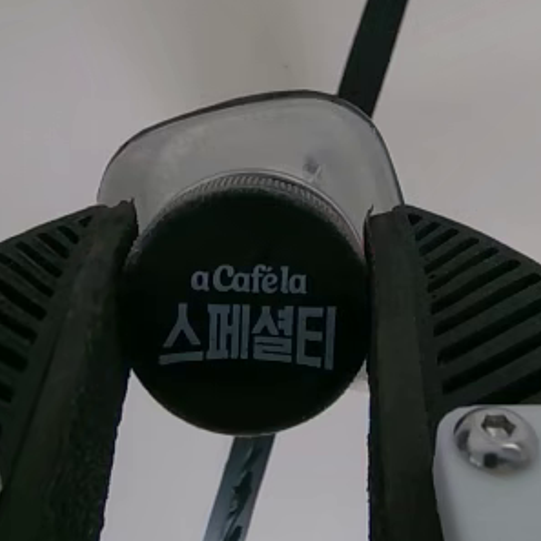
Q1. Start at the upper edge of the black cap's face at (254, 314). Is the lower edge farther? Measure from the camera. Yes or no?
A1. yes

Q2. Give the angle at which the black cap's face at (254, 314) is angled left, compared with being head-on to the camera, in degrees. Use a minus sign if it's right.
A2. 6

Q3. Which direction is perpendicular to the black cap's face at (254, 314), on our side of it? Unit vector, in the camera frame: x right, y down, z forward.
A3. (-0.08, 0.20, -0.98)

